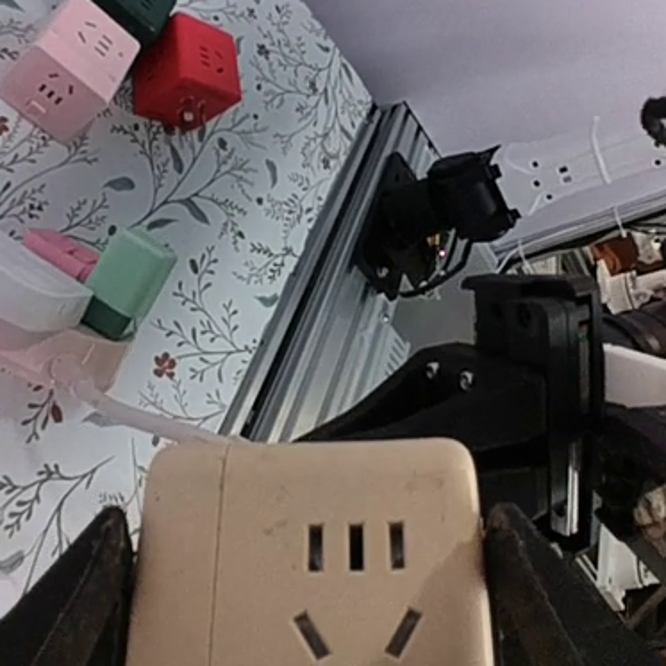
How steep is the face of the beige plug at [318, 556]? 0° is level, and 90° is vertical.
50 degrees
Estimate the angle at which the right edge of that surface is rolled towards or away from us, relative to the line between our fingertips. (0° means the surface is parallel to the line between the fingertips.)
0 degrees
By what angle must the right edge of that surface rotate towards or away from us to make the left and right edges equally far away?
Turn it towards us by 1 degree
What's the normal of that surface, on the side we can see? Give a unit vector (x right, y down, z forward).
(0.04, -0.45, -0.89)
